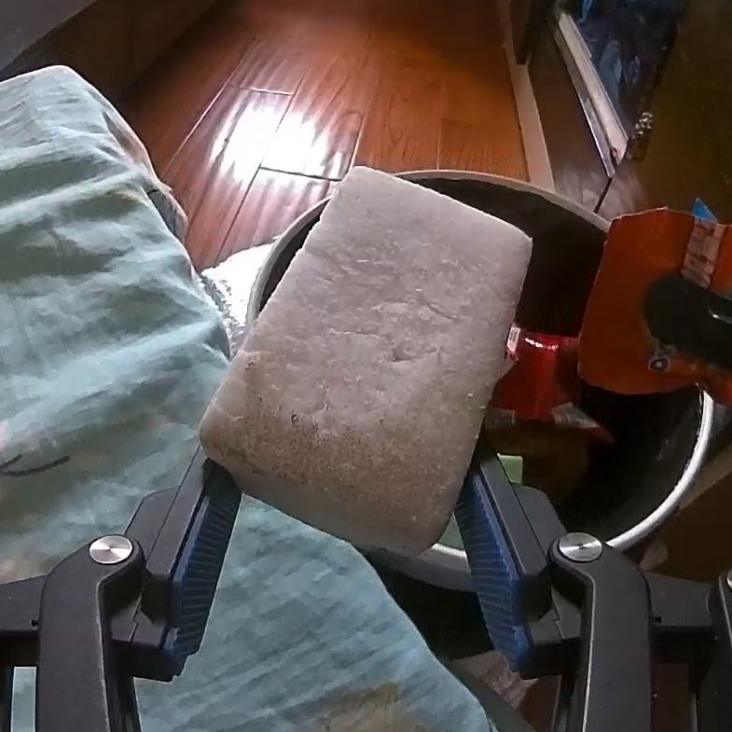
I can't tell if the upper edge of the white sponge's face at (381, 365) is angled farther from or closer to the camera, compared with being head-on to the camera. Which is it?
Farther from the camera
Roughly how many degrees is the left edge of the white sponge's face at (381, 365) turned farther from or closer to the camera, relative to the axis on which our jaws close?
7 deg closer to the camera
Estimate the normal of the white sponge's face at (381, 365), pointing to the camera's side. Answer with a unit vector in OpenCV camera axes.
[0.16, -0.45, -0.88]
